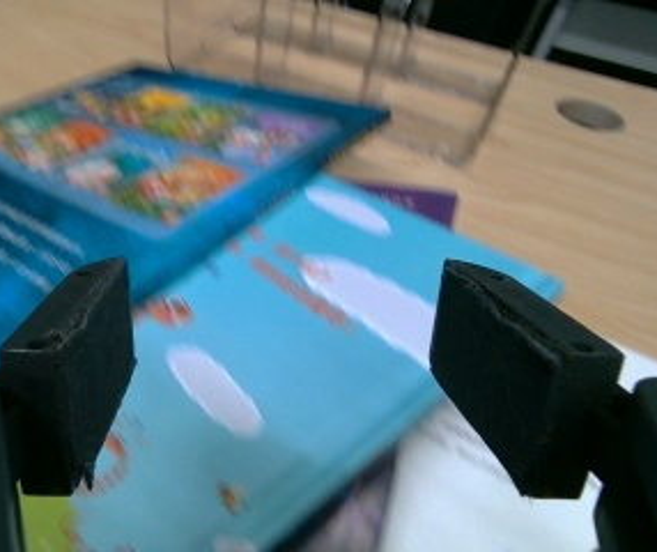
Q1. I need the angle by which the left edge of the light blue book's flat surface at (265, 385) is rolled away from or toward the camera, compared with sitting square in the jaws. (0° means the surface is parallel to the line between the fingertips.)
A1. Away from the camera by 8°.

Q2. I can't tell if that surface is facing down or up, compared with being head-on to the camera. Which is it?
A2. Up.

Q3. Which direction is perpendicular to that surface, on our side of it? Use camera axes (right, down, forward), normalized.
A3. x=-0.02, y=-0.75, z=-0.66

